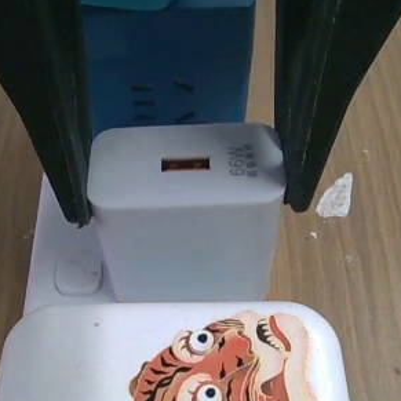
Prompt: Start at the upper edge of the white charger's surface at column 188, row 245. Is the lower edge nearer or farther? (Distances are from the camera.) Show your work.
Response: Normal (right, down, forward): (0.03, 0.76, -0.65)
Result: farther

